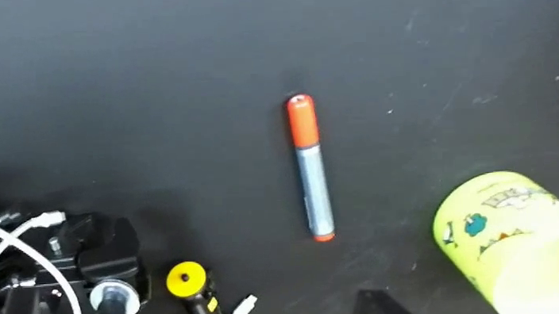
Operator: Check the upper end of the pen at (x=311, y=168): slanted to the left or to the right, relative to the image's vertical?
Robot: to the left
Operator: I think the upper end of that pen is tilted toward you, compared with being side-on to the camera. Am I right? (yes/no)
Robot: yes
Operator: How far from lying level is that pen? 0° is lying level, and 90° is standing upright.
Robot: 1°
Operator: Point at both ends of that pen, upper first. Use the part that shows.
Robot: (x=298, y=94) and (x=324, y=241)
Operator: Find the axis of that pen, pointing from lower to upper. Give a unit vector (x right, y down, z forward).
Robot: (-0.19, -0.86, -0.47)
